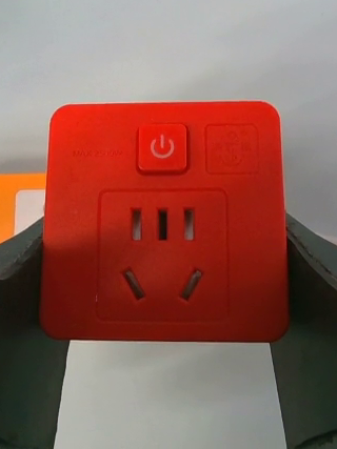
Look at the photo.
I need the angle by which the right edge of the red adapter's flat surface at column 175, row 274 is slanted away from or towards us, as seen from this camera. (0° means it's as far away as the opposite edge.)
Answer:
0°
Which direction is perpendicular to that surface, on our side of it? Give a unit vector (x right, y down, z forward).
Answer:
x=-0.01, y=-0.05, z=-1.00
